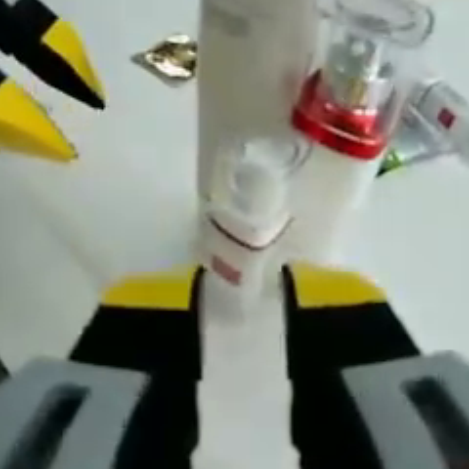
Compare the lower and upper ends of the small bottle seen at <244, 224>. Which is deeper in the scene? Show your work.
Ends: upper <257, 132>; lower <230, 316>
Axis, lower to upper (right, down, forward): [0.08, -0.62, -0.78]
Result: the lower end
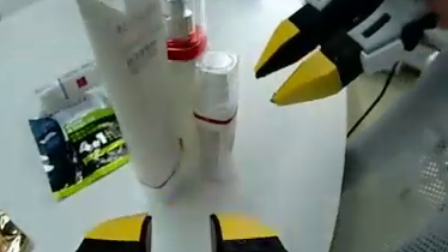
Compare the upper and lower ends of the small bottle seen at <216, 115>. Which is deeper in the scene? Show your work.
Ends: upper <216, 50>; lower <214, 180>
Axis, lower to upper (right, down, forward): [0.04, -0.76, -0.64]
Result: the lower end
